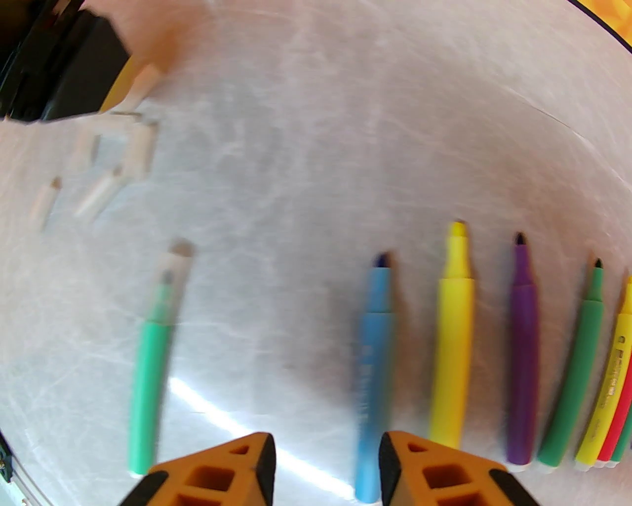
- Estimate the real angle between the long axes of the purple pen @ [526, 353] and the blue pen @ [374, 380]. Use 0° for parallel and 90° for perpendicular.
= 4 degrees.
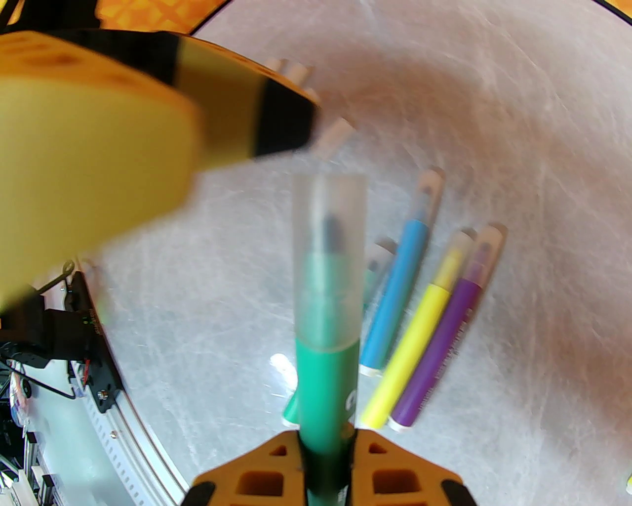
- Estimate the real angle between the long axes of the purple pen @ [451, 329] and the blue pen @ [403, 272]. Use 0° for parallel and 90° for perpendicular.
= 8 degrees.
